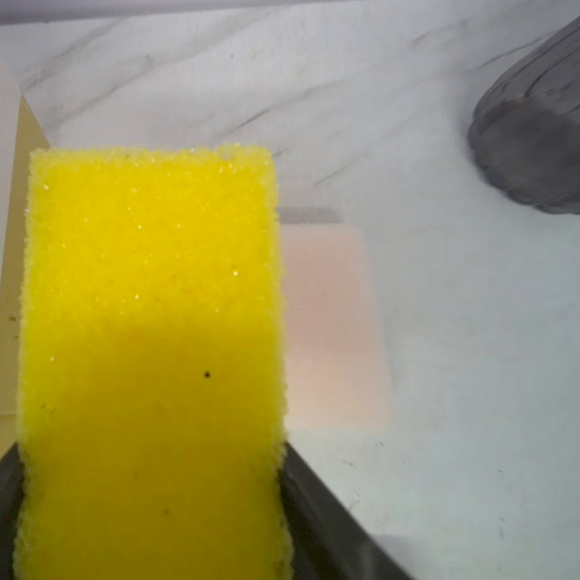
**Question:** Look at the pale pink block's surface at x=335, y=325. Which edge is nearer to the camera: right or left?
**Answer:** The left edge.

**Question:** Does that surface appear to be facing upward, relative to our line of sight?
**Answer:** Yes.

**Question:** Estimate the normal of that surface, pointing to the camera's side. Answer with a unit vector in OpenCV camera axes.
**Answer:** x=0.28, y=-0.24, z=-0.93

